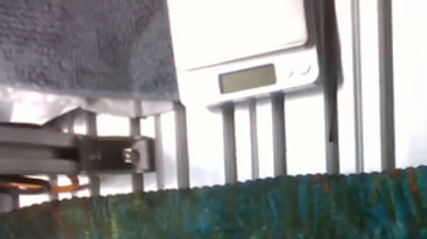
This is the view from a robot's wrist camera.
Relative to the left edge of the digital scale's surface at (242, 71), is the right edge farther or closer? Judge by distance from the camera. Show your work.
Normal (right, down, forward): [-0.46, 0.08, -0.88]
Result: Closer
